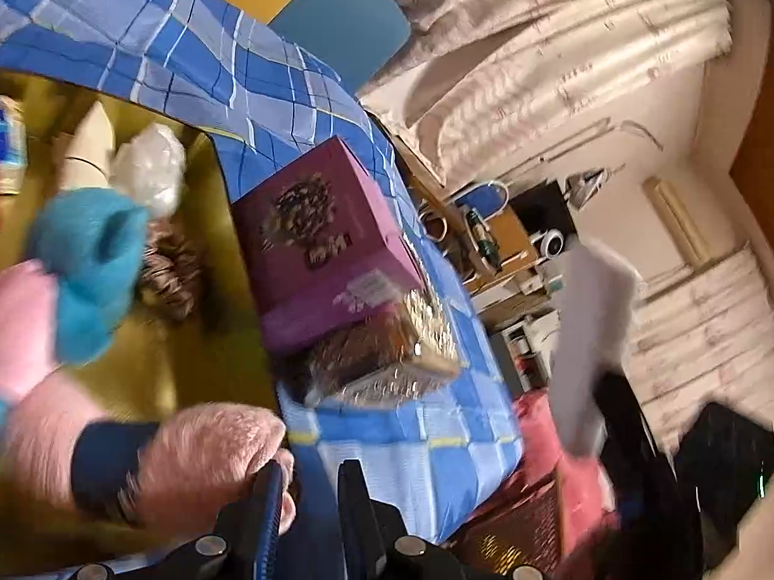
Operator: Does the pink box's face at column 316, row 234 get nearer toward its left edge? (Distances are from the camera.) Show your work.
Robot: Normal (right, down, forward): [-0.38, -0.33, -0.86]
Result: No
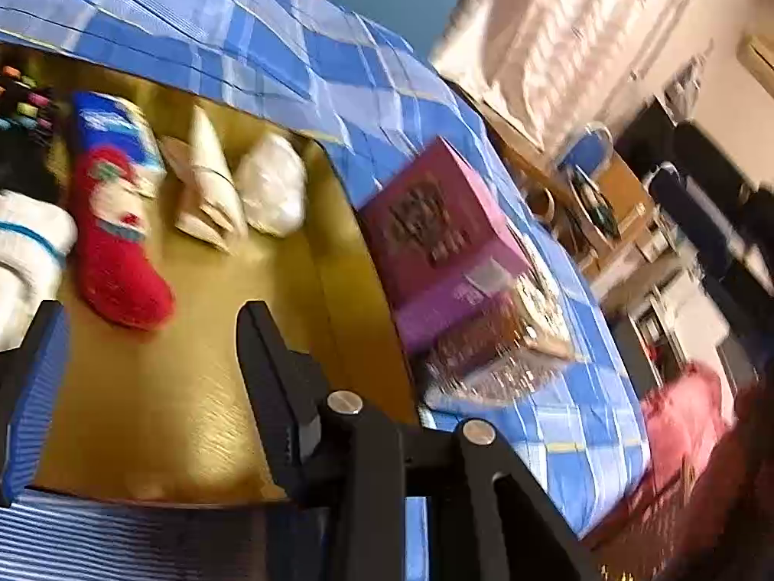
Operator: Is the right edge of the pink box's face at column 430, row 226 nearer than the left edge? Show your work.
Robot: Normal (right, down, forward): [-0.60, -0.32, -0.74]
Result: Yes
